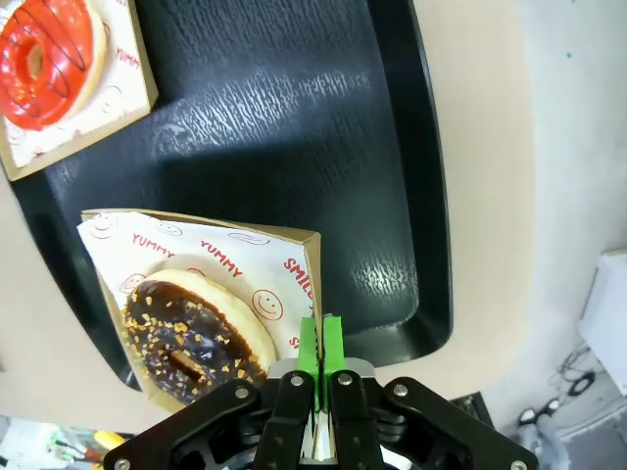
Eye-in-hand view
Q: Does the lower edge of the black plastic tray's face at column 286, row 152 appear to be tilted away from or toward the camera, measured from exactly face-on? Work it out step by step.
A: Normal (right, down, forward): x=0.00, y=0.44, z=-0.90
Result: away from the camera
